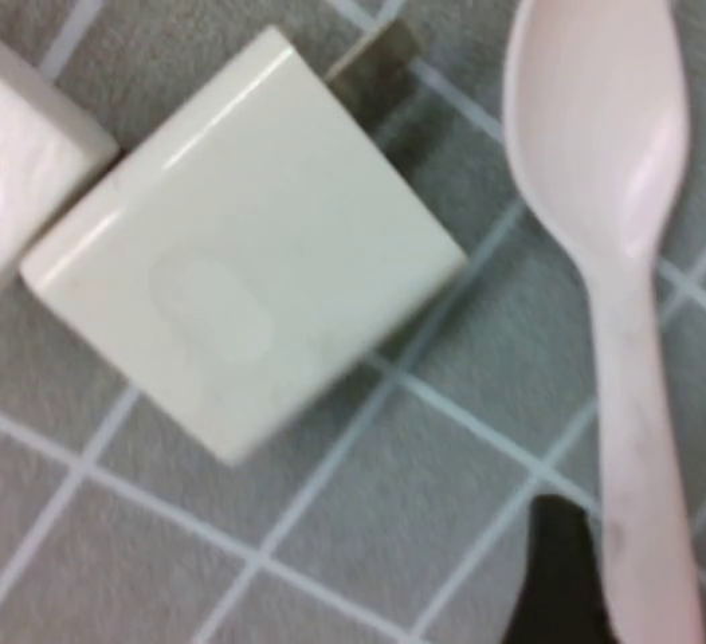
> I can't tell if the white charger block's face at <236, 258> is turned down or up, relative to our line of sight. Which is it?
Down
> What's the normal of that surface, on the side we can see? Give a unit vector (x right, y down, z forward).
[0.08, 0.30, -0.95]
